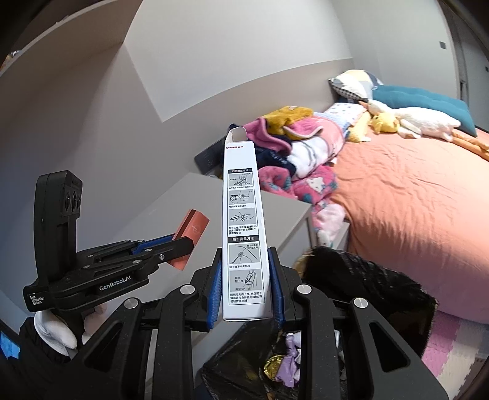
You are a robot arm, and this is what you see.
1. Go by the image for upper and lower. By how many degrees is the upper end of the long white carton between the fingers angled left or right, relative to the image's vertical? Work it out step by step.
Ends: upper (x=239, y=127); lower (x=248, y=320)
Result: 3° left
